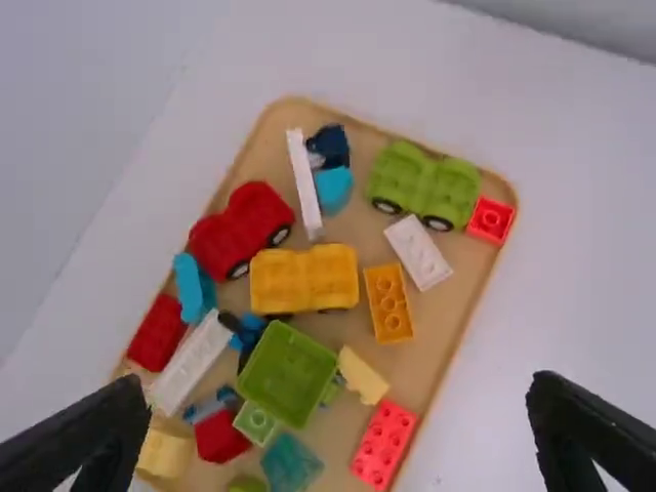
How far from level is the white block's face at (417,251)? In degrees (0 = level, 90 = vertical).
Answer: 8°
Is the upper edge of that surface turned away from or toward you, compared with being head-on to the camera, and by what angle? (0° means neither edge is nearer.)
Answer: 6° away
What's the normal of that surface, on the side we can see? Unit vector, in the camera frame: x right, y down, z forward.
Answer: (-0.20, -0.11, -0.97)
